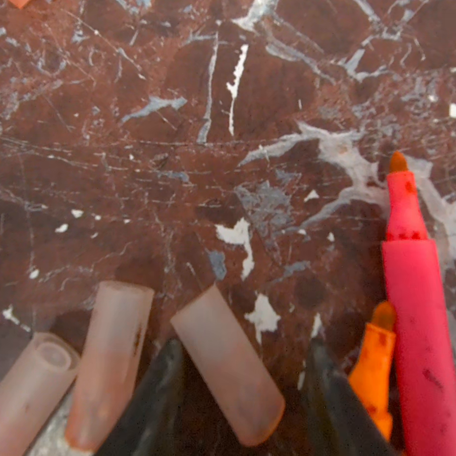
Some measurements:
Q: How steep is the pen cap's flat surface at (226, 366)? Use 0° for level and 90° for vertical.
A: 4°
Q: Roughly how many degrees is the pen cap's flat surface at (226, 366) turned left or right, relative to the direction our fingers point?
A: 2° right
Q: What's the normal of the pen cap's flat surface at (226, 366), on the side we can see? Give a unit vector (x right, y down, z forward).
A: x=-0.01, y=-0.10, z=-1.00
